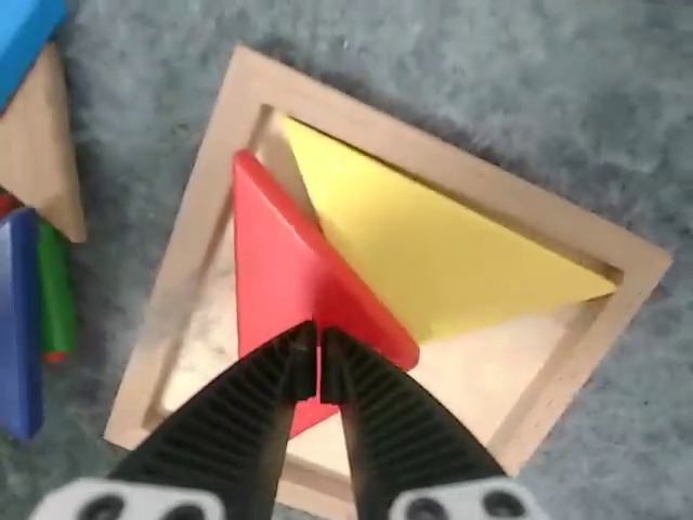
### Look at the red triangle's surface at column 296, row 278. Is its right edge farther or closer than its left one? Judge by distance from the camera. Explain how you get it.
Normal (right, down, forward): (-0.14, 0.40, -0.91)
Result: closer

